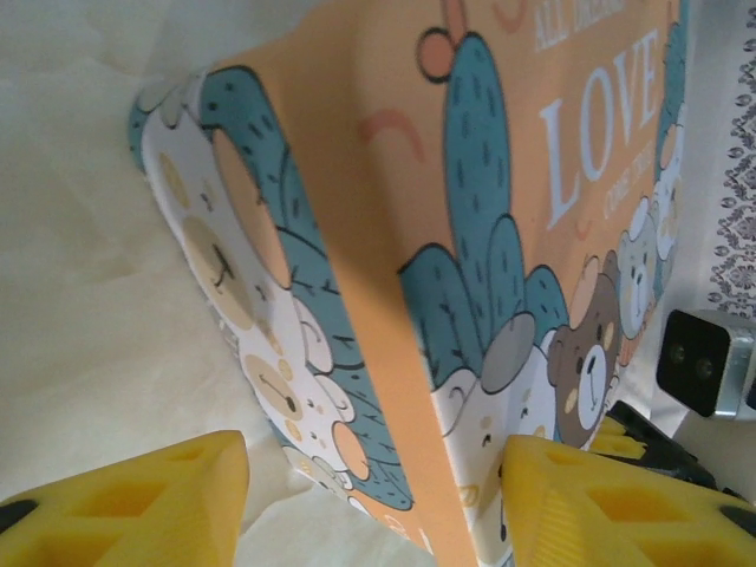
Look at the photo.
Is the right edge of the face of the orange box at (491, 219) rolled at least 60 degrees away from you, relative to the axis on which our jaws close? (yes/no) no
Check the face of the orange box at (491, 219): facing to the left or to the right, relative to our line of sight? to the right
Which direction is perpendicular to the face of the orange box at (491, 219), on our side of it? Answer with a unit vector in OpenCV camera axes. x=0.74, y=0.13, z=-0.66
